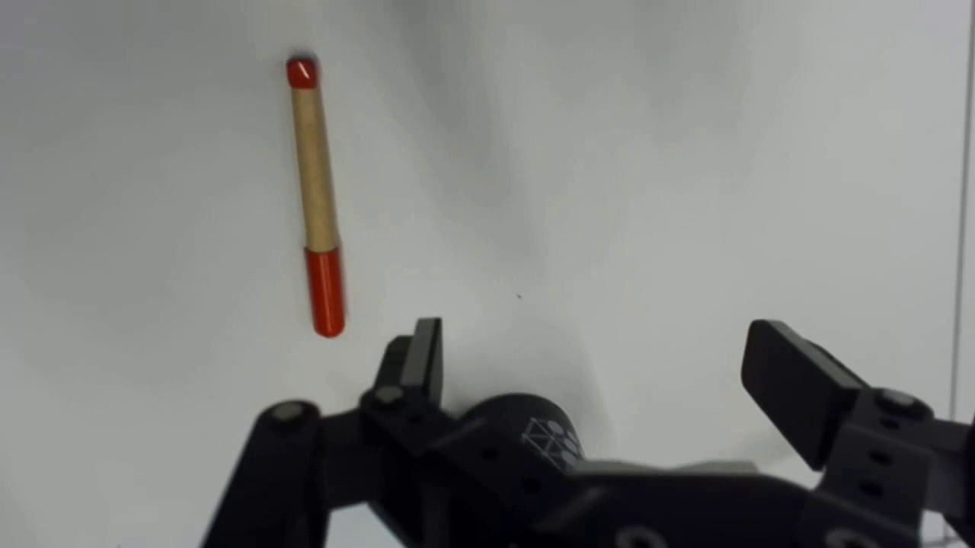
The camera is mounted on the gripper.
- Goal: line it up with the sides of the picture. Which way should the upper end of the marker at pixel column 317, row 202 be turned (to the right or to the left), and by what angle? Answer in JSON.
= {"turn": "right", "degrees": 5}
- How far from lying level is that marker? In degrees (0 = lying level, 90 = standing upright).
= 4 degrees
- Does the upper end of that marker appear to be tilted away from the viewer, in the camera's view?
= No
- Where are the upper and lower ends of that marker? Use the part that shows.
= column 304, row 58 and column 330, row 337
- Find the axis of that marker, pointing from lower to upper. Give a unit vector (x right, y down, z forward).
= (0.02, -0.93, -0.36)
